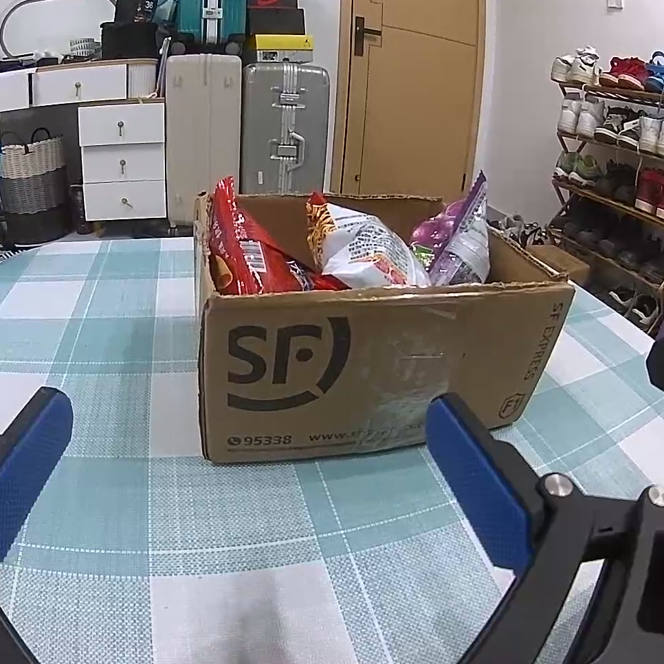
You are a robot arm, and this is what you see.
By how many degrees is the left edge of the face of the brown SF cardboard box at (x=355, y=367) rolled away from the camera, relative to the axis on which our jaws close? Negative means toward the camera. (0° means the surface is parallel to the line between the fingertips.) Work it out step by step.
Normal (right, down, forward): (0.26, 0.56, -0.78)
Line between the fingertips: (0.98, -0.01, 0.21)
Result: -5
